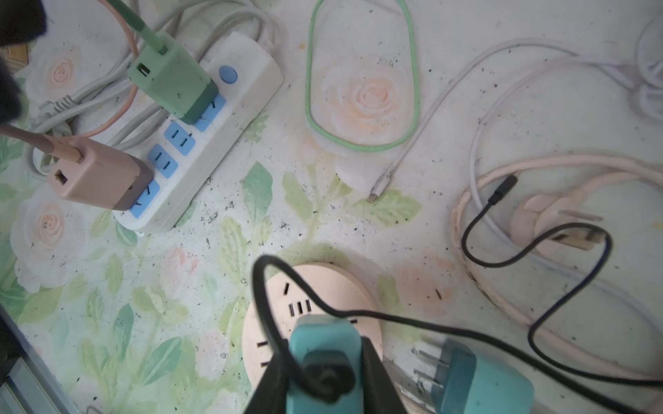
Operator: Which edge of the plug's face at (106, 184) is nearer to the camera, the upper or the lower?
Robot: upper
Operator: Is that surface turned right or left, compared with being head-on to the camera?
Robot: right
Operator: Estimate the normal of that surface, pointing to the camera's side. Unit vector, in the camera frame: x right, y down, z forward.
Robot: (0.77, 0.56, -0.31)
